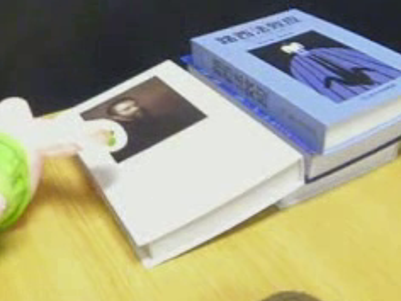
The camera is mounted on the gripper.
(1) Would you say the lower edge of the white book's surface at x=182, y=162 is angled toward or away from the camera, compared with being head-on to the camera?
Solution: toward
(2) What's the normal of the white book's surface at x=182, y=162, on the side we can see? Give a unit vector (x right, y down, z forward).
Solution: x=-0.22, y=-0.73, z=-0.65
